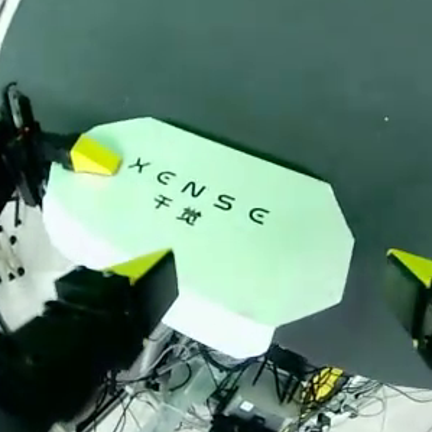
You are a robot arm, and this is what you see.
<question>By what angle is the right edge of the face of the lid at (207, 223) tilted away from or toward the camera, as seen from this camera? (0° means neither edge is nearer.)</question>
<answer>3 deg away</answer>
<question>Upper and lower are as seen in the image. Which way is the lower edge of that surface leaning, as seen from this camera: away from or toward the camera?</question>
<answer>toward</answer>
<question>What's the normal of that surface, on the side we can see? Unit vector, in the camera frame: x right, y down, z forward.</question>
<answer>[0.05, -0.69, -0.72]</answer>
